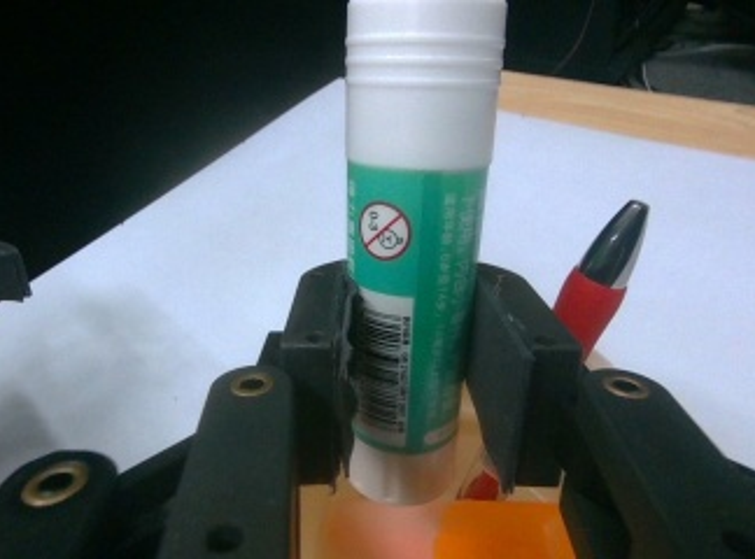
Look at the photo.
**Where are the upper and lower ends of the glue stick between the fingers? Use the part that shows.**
(430, 0) and (397, 502)

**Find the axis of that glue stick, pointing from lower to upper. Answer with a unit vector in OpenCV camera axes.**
(0.04, -0.93, -0.36)

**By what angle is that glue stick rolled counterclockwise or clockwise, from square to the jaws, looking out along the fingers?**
1 degree clockwise

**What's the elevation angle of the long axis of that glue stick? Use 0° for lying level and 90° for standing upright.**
63 degrees

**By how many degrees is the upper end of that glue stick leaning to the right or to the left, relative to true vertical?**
15 degrees to the right

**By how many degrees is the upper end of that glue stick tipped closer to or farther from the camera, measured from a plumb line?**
24 degrees farther from the camera

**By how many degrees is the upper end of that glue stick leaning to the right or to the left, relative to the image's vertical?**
4 degrees to the right

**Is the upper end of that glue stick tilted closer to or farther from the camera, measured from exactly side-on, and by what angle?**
23 degrees closer to the camera

